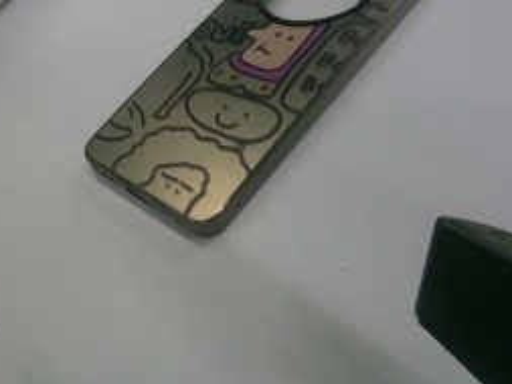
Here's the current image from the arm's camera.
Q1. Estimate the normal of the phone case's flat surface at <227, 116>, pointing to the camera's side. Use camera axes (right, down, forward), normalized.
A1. x=-0.14, y=-0.55, z=-0.82

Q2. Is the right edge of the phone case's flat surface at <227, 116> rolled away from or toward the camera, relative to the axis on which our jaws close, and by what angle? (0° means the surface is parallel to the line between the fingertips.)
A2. 18 degrees toward

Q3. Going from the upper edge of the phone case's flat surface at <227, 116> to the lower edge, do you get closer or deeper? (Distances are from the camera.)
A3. closer

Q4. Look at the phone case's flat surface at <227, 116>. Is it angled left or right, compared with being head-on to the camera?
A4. left

